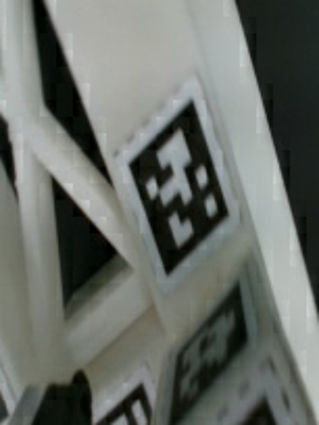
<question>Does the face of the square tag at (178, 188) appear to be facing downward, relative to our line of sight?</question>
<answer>yep</answer>
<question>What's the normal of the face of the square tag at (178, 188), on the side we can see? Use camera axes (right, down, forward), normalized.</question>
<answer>x=-0.11, y=0.20, z=-0.97</answer>
